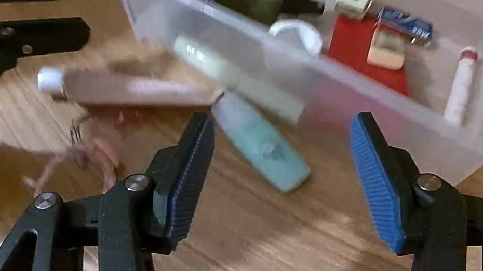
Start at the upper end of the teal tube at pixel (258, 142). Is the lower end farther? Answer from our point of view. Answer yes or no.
no
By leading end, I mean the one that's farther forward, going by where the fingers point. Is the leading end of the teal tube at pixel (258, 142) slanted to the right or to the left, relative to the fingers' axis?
left
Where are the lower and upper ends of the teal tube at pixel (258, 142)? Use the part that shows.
(299, 185) and (218, 98)
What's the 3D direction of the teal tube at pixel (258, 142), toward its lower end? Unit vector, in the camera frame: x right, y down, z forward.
[0.60, 0.69, -0.41]
